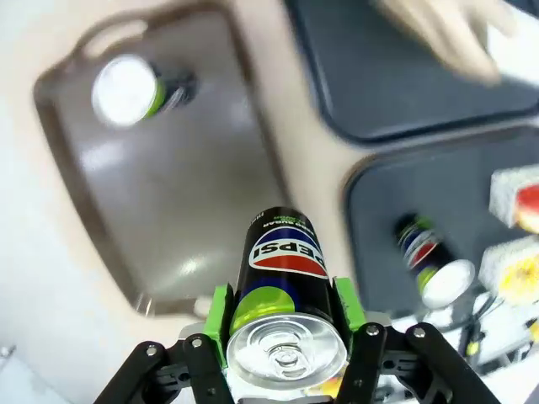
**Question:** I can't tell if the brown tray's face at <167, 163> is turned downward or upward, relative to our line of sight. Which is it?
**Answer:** Down

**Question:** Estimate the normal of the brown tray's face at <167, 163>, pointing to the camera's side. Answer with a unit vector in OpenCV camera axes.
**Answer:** (-0.06, 0.41, -0.91)

